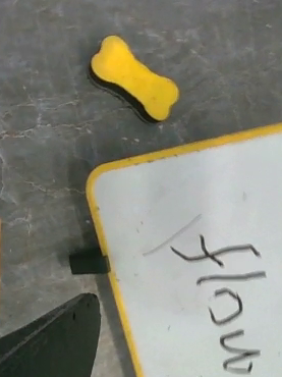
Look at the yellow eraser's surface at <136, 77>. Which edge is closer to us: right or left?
Left
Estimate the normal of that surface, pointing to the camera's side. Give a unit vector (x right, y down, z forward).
(0.36, -0.03, -0.93)
